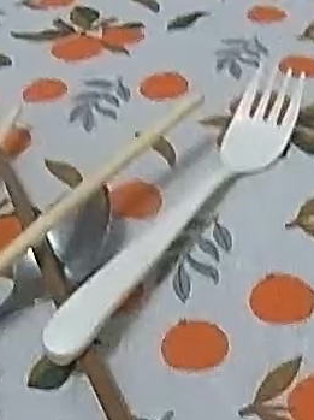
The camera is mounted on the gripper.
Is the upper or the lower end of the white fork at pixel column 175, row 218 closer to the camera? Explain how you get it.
Ends: upper column 305, row 82; lower column 47, row 356
Axis, lower to upper (right, down, forward): [0.52, -0.53, 0.67]
Result: lower
